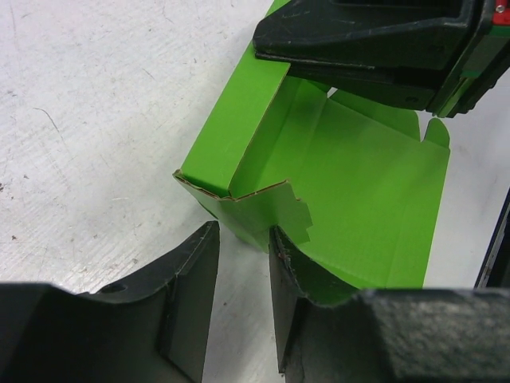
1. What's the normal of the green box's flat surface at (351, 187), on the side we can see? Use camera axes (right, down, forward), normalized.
(0.18, -0.29, -0.94)
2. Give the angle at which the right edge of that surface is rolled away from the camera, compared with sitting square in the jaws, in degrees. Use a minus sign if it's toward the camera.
11
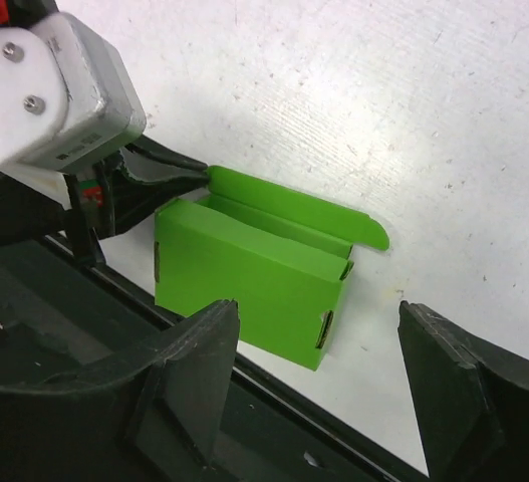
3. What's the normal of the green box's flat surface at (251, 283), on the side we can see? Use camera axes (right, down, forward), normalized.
(-0.42, 0.38, -0.83)
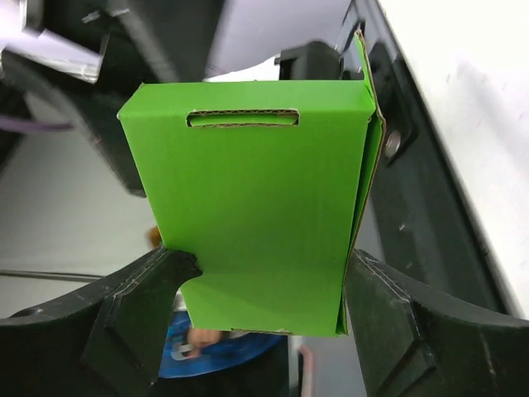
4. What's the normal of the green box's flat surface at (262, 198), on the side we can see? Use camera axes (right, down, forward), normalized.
(-0.08, 0.64, -0.77)
